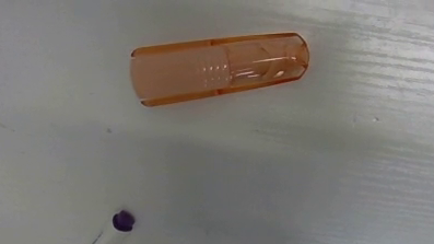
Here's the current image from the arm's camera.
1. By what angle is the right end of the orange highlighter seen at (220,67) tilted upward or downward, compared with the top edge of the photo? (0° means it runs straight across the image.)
9° upward
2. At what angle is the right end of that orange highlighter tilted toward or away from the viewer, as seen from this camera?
10° toward the viewer
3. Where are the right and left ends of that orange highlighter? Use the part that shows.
(308,53) and (133,82)
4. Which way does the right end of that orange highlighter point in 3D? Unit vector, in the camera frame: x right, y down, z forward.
[0.97, -0.14, -0.19]
